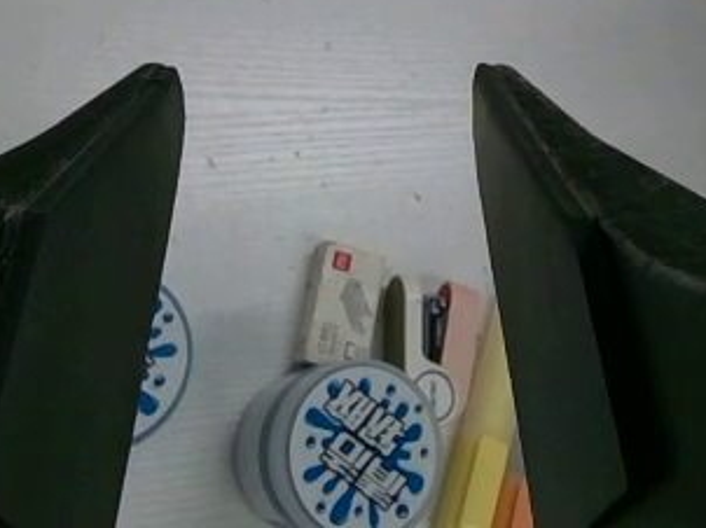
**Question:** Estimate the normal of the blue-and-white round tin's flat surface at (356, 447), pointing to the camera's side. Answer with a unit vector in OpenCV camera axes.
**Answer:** x=0.30, y=-0.20, z=-0.93

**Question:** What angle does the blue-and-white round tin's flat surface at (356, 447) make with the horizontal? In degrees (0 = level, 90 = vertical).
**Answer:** 3°

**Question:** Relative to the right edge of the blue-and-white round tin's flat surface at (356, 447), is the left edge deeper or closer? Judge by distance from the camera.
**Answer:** closer

